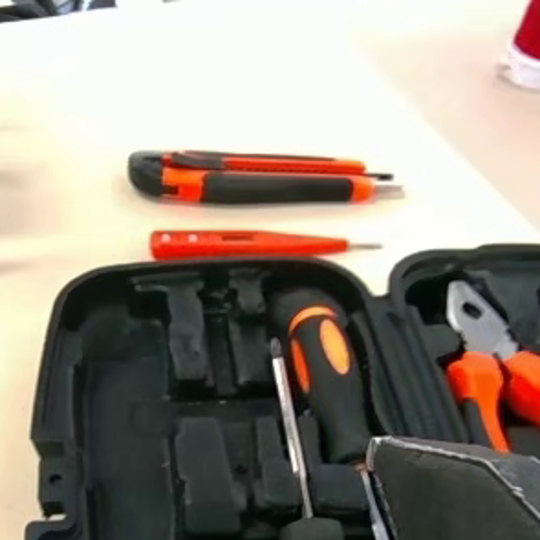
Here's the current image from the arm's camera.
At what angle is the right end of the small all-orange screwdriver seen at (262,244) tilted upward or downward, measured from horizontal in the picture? Down by 1 degree
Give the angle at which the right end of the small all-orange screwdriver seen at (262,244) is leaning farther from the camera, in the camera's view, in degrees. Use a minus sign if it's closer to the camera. 20
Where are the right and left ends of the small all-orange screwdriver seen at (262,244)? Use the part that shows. (379,246) and (150,243)
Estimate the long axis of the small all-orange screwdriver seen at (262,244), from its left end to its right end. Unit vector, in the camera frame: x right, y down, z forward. [0.94, 0.03, 0.35]
